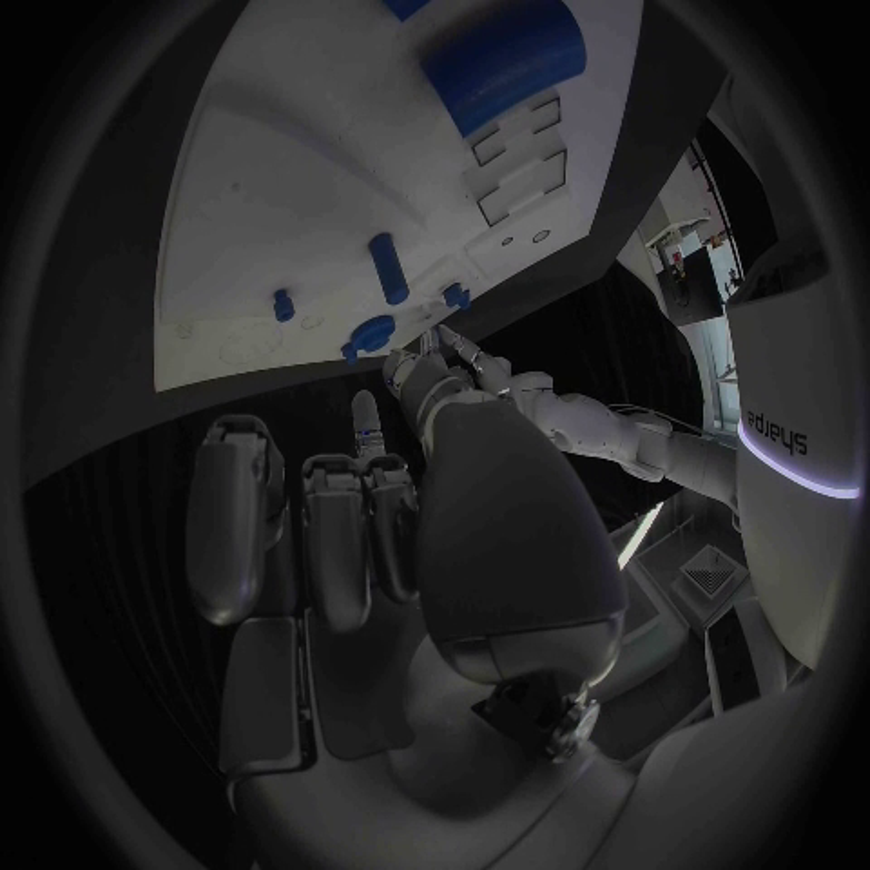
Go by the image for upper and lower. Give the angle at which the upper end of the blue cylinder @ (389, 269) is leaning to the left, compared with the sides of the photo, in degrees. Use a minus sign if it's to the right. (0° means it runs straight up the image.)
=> 18
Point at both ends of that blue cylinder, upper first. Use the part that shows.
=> (378, 235) and (399, 302)
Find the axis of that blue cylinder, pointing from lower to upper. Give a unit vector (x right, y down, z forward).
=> (-0.36, -0.93, -0.11)
